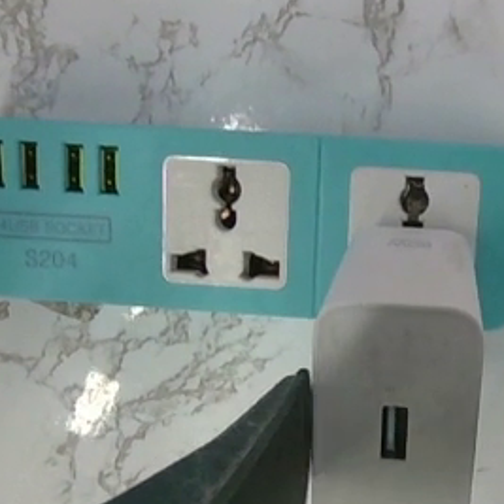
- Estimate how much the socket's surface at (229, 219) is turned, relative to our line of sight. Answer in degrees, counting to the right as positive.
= -17
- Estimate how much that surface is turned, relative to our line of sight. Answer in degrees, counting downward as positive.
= 5
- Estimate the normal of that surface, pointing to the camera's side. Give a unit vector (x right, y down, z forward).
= x=-0.26, y=0.13, z=-0.96
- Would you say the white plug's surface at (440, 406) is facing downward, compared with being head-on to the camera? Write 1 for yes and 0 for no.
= 1
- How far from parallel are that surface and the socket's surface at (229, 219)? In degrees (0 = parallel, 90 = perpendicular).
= 2°
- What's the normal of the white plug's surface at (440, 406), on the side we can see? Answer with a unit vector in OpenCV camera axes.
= x=-0.25, y=0.15, z=-0.96
